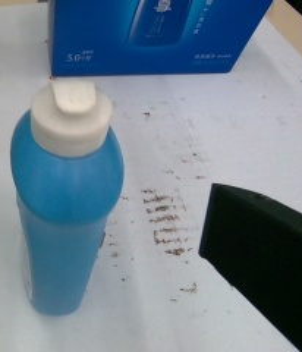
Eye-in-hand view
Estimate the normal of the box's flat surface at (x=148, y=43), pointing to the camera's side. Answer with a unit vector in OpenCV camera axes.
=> [0.23, 0.80, -0.55]
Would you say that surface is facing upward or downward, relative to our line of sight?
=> Down
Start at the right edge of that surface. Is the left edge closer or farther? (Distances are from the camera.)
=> Closer
